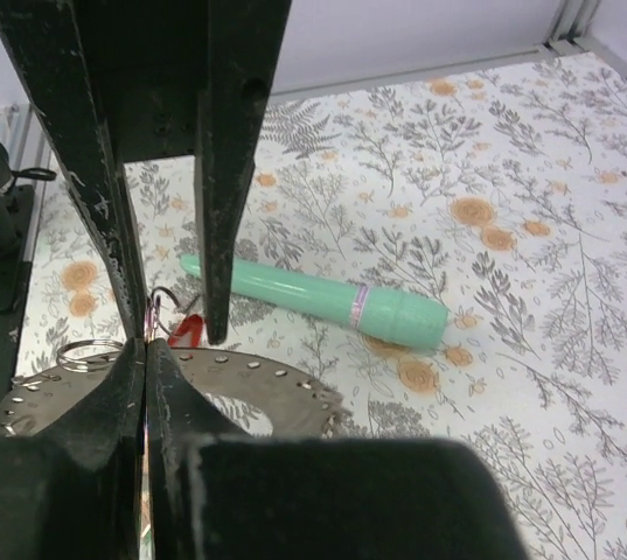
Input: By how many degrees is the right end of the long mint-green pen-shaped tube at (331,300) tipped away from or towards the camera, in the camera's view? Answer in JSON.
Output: {"direction": "towards", "degrees": 12}
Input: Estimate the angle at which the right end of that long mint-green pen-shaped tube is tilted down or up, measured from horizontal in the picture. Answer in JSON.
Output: {"direction": "down", "degrees": 15}
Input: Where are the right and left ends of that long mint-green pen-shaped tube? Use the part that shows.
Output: (444,330) and (230,274)
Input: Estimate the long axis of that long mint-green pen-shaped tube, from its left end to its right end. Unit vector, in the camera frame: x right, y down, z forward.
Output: x=0.94, y=0.24, z=-0.25
